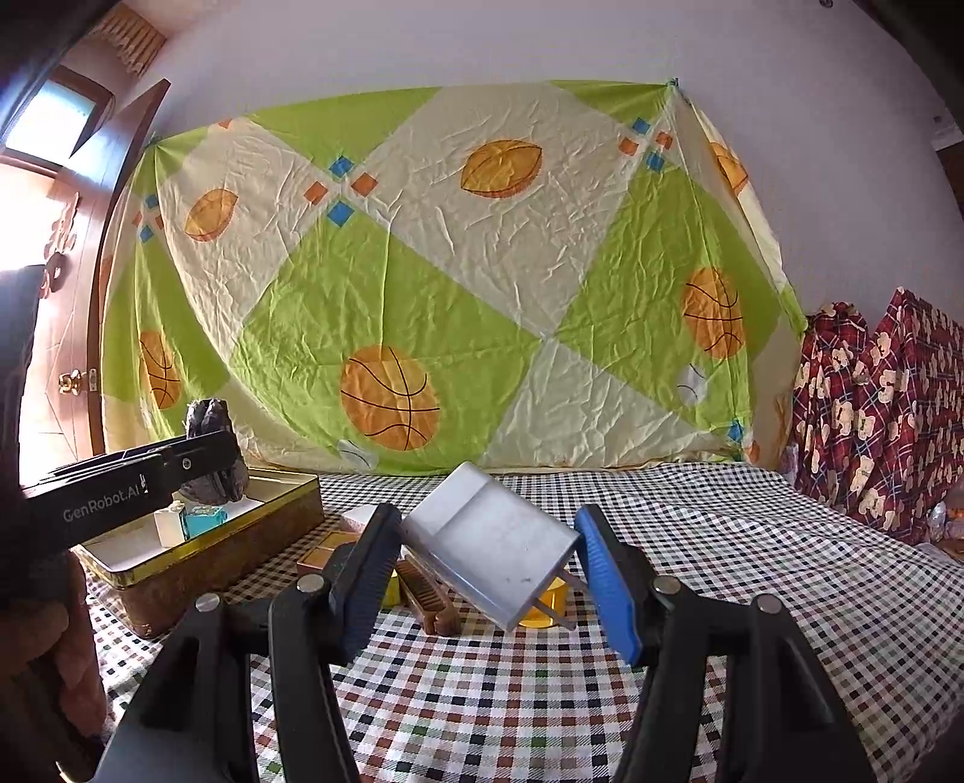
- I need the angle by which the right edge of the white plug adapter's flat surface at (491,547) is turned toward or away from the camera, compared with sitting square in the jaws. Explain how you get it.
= Normal (right, down, forward): x=-0.08, y=-0.71, z=-0.70
Line between the fingertips: x=1.00, y=0.00, z=-0.01
Result: toward the camera by 4°
